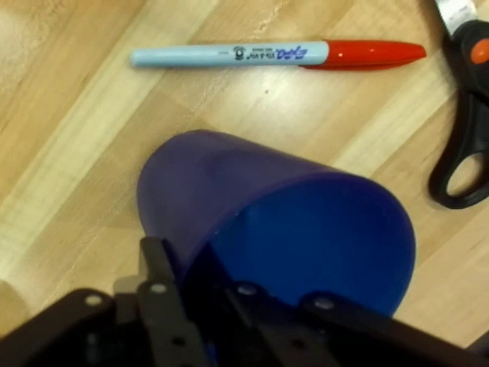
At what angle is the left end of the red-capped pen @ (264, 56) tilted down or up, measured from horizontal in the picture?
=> 0°
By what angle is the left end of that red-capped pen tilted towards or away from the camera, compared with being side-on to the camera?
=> towards the camera by 27°
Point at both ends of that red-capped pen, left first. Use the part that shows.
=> (130, 56) and (425, 54)
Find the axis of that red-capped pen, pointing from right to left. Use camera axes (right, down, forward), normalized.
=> (-0.92, 0.02, -0.40)
